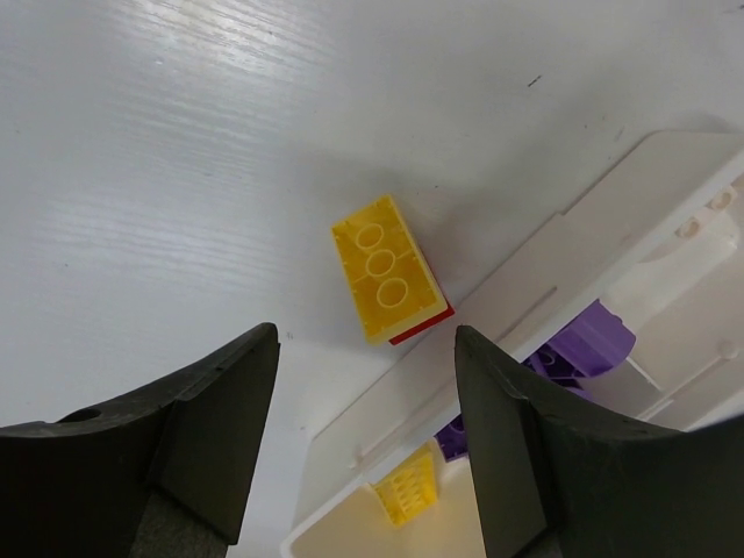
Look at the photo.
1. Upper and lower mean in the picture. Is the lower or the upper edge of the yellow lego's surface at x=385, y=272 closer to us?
lower
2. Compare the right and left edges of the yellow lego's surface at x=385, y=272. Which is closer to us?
right
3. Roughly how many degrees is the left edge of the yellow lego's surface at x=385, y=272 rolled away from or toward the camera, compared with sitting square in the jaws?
22 degrees away
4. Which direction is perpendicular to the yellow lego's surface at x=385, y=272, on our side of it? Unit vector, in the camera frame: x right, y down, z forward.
x=-0.39, y=-0.50, z=-0.77
